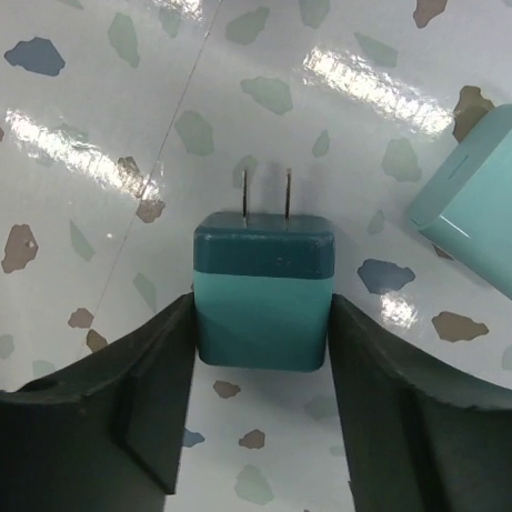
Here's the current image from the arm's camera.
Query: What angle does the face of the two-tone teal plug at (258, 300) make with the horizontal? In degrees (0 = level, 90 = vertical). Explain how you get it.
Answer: Normal (right, down, forward): [-0.11, 0.34, -0.93]
Up: [-0.11, 0.27, -0.96]
Result: 4°
